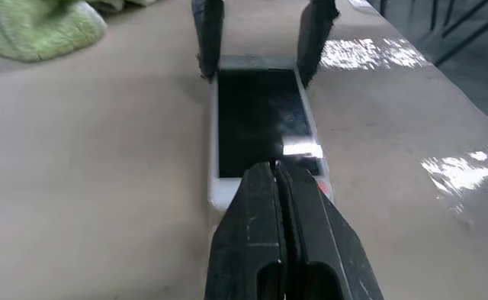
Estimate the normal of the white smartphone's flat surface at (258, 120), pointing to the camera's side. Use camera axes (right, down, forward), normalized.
[0.03, -0.63, -0.78]
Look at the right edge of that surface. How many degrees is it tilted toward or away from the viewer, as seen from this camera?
5 degrees away
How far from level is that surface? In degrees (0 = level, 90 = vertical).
5 degrees
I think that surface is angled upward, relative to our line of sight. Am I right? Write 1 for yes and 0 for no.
1
